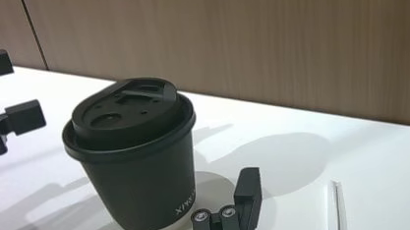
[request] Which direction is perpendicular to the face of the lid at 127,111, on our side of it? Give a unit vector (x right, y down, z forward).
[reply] x=-0.16, y=-0.83, z=-0.53
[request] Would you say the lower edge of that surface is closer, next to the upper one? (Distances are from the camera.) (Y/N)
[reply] Y
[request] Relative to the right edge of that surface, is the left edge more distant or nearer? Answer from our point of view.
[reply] more distant
